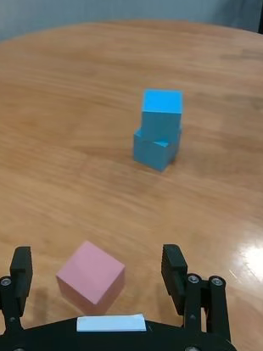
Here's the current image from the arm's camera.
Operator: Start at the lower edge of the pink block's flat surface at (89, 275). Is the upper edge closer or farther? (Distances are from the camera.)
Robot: Farther.
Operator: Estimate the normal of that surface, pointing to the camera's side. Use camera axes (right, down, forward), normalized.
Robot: (0.04, -0.67, -0.74)
